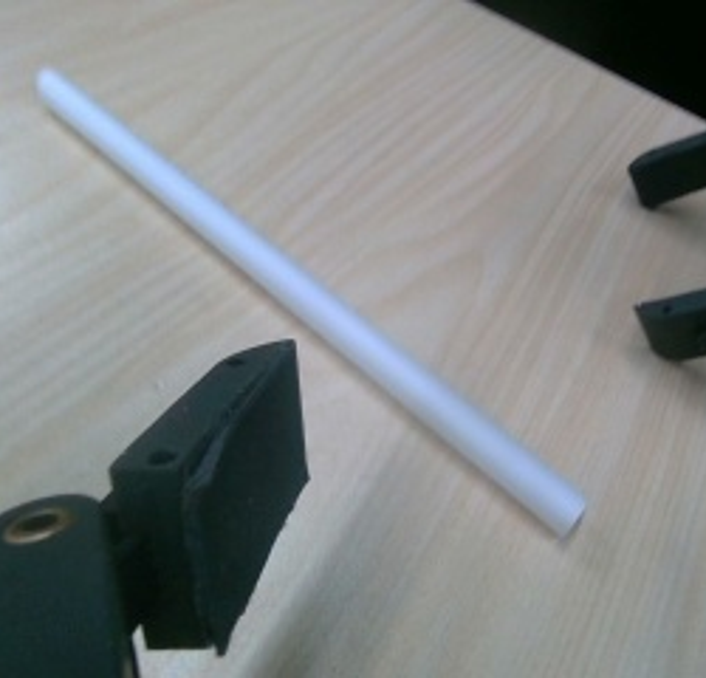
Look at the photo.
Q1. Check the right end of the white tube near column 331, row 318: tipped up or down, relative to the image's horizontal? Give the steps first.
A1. Ends: right column 578, row 519; left column 35, row 77
Result: Down.

